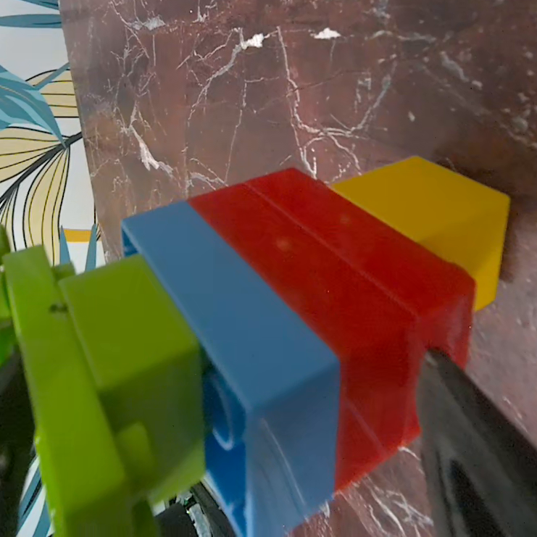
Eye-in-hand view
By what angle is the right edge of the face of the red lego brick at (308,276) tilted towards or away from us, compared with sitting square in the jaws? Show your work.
Normal (right, down, forward): (0.04, -0.78, -0.62)
Line between the fingertips: (1.00, 0.00, 0.08)
Result: 0°.
